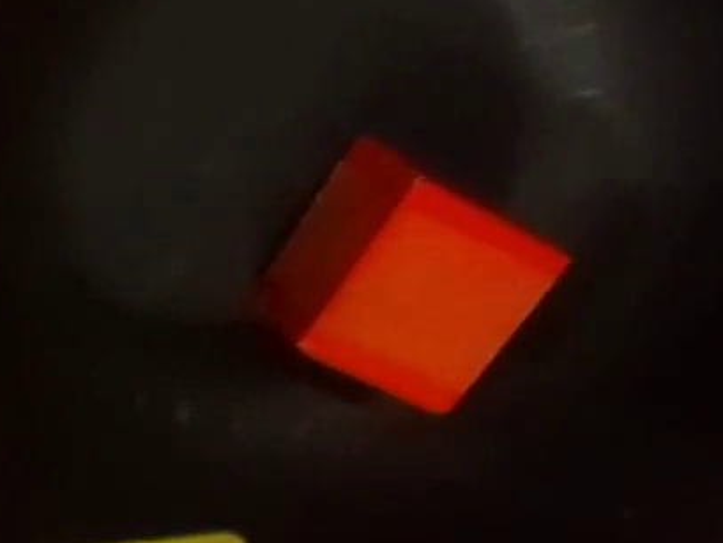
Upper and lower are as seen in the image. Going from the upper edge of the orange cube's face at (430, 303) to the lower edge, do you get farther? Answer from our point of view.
Yep.
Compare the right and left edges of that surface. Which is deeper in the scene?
Right.
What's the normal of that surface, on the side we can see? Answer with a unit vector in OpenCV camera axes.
[0.26, 0.37, -0.89]
